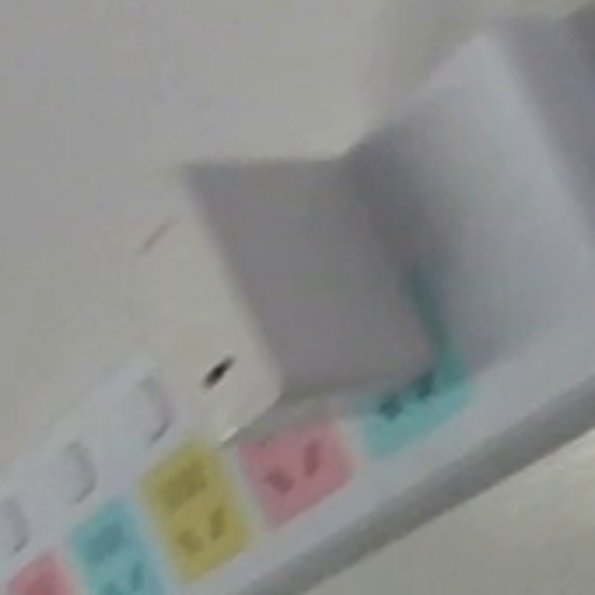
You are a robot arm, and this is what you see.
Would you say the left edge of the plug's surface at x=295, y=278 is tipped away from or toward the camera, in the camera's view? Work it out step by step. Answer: Normal (right, down, forward): x=0.62, y=-0.51, z=-0.60
Result: toward
